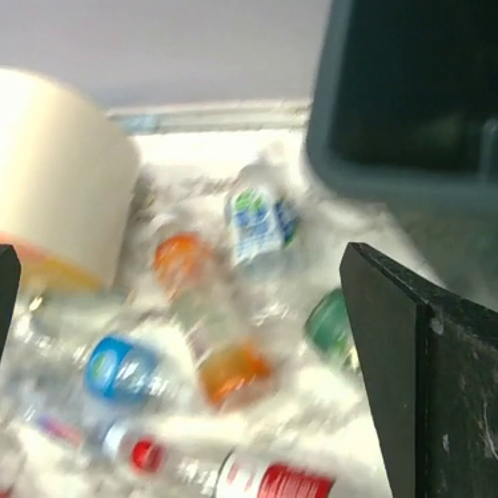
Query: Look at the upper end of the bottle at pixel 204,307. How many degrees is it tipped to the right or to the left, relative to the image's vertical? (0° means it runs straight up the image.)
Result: 24 deg left
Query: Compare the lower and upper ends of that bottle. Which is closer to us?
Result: lower
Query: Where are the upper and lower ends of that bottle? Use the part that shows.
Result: 165,216 and 246,403
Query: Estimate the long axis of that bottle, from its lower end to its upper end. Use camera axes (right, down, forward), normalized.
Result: [-0.40, -0.75, 0.53]
